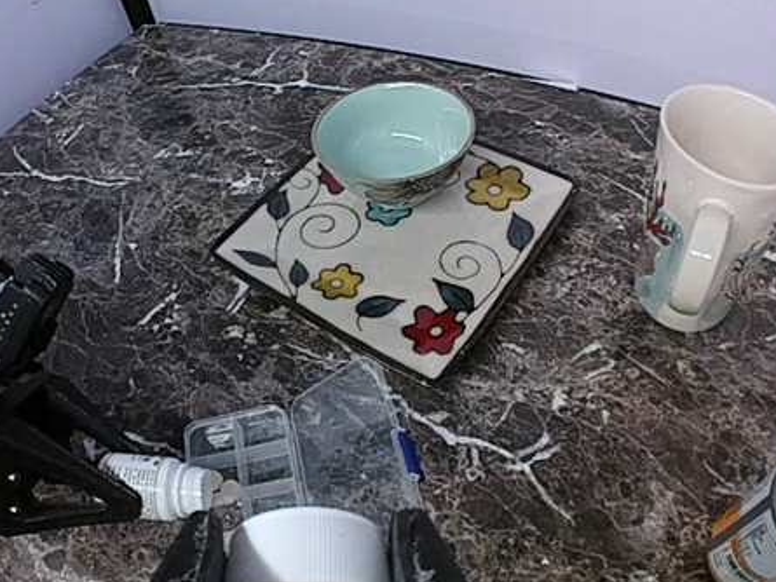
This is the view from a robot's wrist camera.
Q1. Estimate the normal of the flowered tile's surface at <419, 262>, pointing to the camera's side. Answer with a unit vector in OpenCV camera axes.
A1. [-0.12, -0.63, -0.77]

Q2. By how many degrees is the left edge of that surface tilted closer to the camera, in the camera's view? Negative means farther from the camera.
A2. -7

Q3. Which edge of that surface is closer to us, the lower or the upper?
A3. the lower edge

